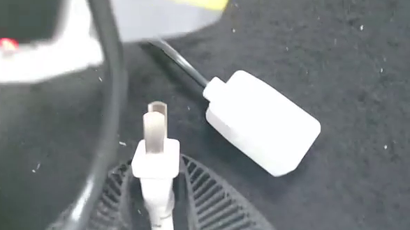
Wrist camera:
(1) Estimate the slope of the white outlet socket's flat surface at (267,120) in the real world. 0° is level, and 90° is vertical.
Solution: 1 degree
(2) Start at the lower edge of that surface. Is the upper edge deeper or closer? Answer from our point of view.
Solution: deeper
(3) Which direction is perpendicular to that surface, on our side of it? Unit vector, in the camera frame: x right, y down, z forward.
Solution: (0.08, -0.33, -0.94)
